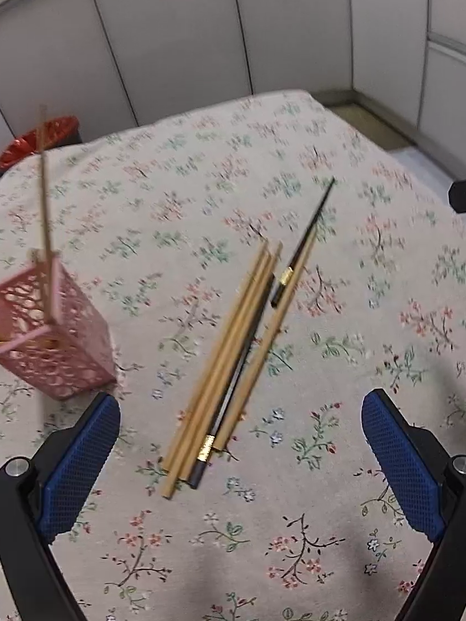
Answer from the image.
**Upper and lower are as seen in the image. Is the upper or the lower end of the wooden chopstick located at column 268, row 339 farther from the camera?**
the upper end

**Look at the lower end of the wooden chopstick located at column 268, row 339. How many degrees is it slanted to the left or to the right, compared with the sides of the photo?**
24 degrees to the left

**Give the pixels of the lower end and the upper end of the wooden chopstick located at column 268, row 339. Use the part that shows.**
column 216, row 449 and column 316, row 228

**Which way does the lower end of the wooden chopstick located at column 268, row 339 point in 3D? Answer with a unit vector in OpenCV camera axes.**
(-0.42, 0.80, -0.44)

